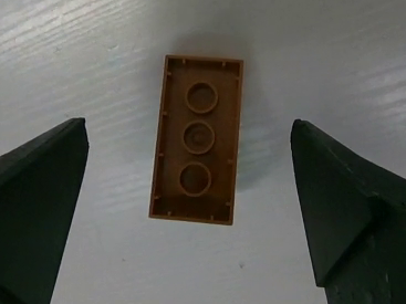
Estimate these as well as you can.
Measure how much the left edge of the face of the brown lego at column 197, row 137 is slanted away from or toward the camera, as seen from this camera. away by 5°
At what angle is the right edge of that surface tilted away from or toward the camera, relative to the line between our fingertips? toward by 4°
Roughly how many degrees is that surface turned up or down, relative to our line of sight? up by 2°
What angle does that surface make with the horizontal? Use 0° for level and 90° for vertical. 28°
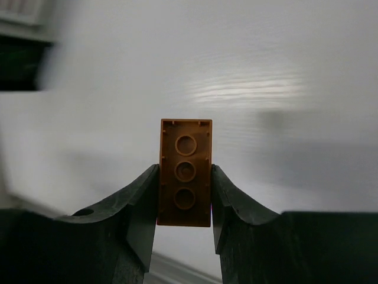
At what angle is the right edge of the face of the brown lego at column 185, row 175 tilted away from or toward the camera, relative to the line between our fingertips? away by 2°
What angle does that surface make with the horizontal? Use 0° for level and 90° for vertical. 43°
